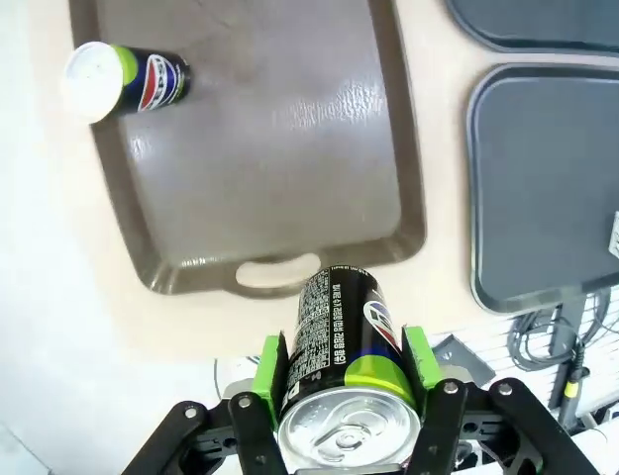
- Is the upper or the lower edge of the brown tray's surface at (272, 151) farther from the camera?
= The lower edge
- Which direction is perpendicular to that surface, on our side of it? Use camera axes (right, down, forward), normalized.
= x=-0.05, y=0.39, z=-0.92
